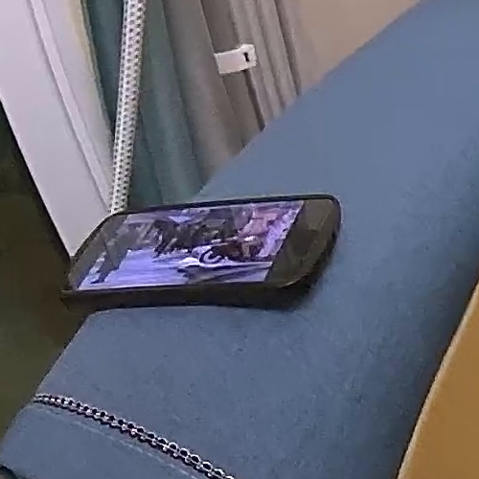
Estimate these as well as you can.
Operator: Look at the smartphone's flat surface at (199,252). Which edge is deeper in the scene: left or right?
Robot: left
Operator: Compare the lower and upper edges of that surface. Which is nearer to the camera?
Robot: lower
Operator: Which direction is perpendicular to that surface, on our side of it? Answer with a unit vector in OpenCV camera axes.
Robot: x=-0.28, y=-0.79, z=-0.54
